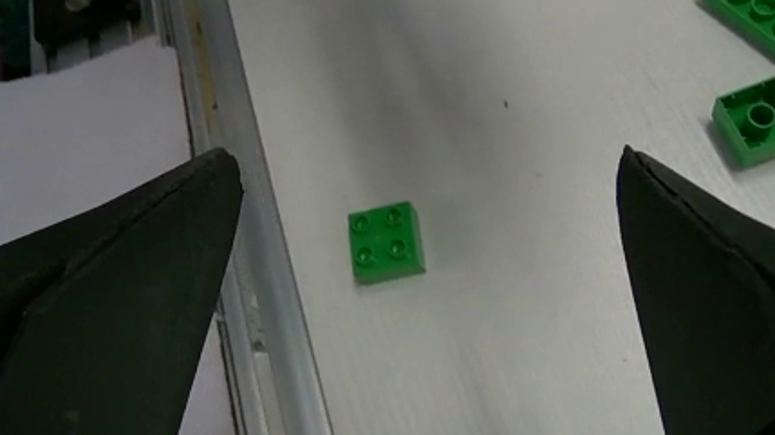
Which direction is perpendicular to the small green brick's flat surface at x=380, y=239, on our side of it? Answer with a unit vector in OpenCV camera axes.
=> (-0.28, -0.26, -0.93)
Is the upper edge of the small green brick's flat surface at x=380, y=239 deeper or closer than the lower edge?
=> deeper
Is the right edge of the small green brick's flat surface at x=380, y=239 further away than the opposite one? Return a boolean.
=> false
